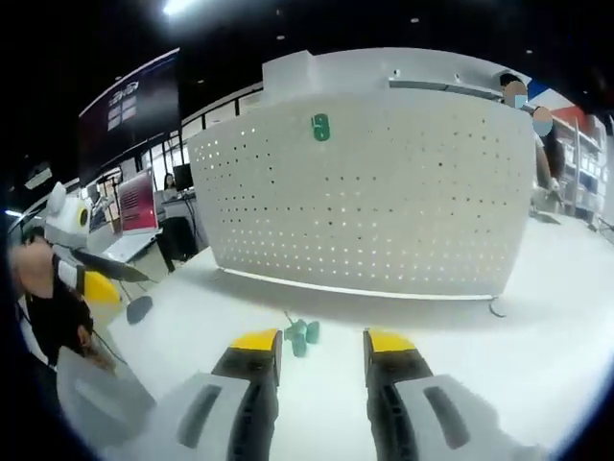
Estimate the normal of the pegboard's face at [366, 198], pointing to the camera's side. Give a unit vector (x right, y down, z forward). [-0.37, 0.40, -0.84]
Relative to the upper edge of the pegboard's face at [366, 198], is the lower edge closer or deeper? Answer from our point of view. Deeper
